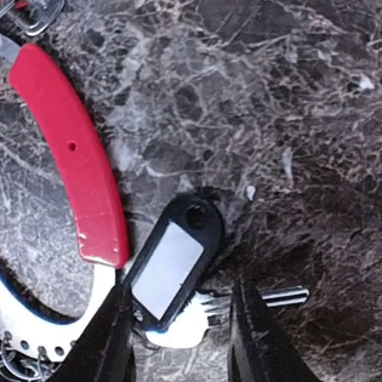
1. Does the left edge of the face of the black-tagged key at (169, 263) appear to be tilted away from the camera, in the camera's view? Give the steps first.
Normal (right, down, forward): x=-0.46, y=0.04, z=-0.89
Result: yep
